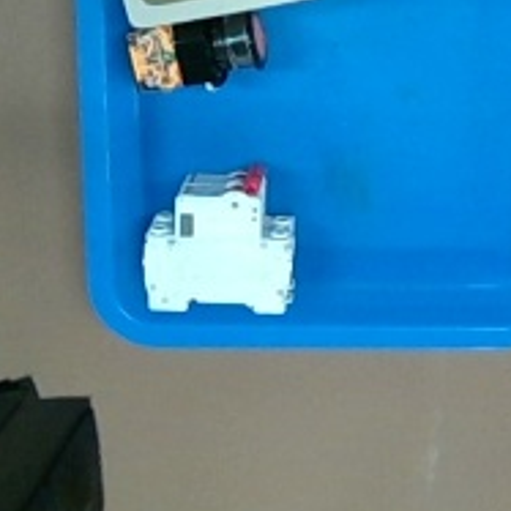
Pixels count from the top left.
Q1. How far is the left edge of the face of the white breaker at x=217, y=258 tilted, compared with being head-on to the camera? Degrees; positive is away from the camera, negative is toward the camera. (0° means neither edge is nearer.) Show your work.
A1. Normal (right, down, forward): (-0.08, 0.36, -0.93)
Result: 7

